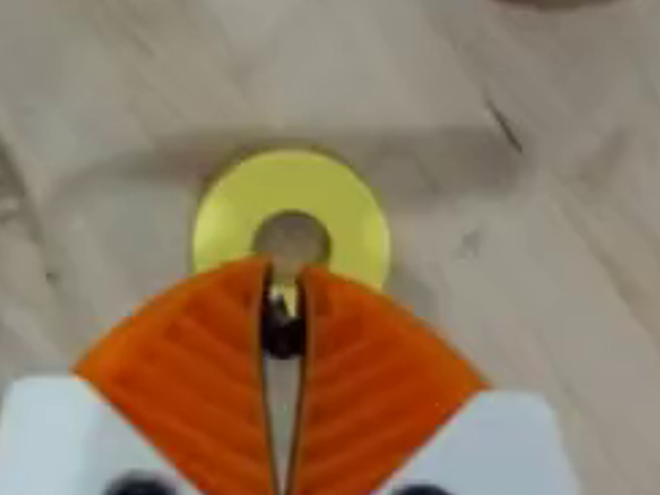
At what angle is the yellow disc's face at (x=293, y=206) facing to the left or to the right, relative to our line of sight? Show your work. Normal (right, down, forward): (0.14, 0.13, -0.98)
Result: 6 degrees right
